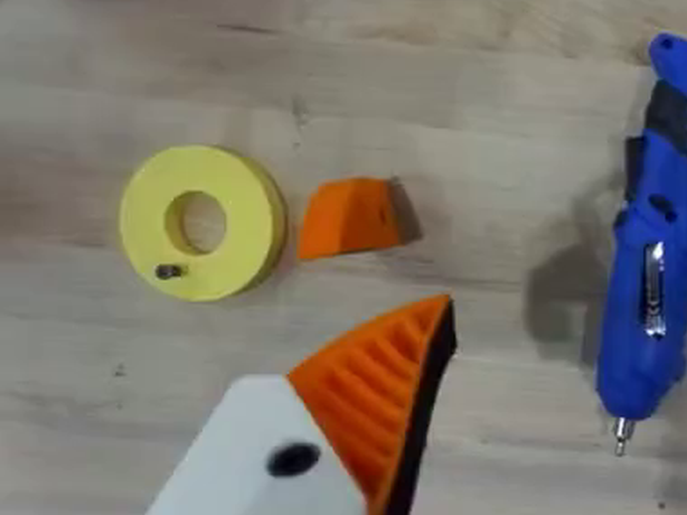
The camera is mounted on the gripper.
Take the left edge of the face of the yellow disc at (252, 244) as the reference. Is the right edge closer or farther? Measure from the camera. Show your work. Normal (right, down, forward): x=-0.37, y=0.07, z=-0.93
Result: Closer
